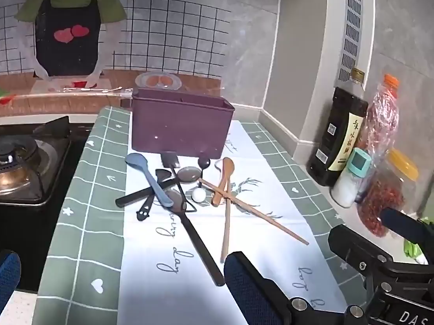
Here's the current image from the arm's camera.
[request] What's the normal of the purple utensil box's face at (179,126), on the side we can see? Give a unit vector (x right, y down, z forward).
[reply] [0.22, 0.52, -0.82]
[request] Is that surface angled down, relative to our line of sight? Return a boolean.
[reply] true
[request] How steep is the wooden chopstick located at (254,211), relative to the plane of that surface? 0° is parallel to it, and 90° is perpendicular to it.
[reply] 35 degrees
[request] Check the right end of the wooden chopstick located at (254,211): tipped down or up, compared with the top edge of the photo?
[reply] down
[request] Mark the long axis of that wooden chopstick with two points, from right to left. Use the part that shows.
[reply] (309,244) and (198,180)
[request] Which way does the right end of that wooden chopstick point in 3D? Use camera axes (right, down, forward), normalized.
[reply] [0.88, 0.43, -0.18]
